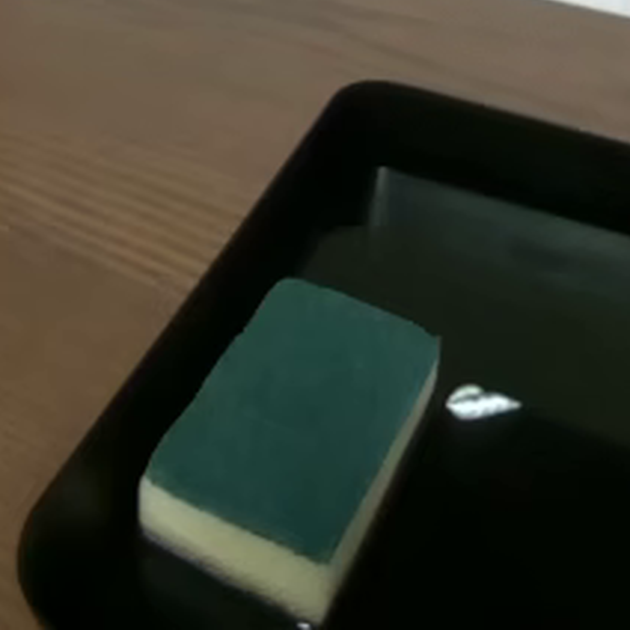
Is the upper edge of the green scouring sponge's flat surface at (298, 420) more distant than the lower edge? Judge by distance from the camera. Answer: Yes.
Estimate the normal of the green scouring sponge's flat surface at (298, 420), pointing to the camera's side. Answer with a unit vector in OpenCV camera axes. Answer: x=0.13, y=-0.70, z=-0.70
